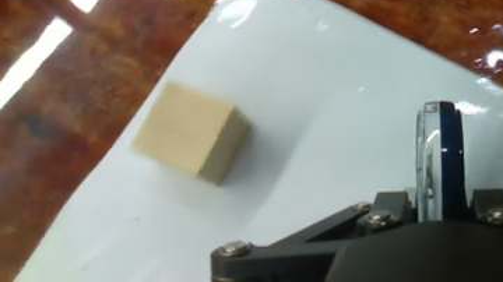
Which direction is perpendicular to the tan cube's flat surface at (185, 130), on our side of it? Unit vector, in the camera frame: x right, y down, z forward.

x=-0.24, y=-0.18, z=-0.96

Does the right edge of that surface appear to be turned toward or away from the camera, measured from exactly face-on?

toward the camera

